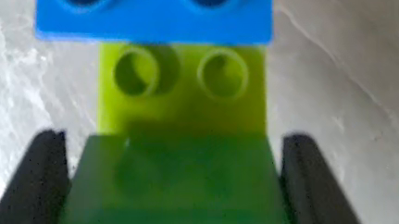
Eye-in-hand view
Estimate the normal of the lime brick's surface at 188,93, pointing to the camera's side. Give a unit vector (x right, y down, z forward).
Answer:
x=0.03, y=0.39, z=-0.92
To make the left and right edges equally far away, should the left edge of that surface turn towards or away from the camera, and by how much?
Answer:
Turn it 1 degree away from the camera.
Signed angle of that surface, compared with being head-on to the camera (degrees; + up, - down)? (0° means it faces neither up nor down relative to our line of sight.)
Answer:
-22
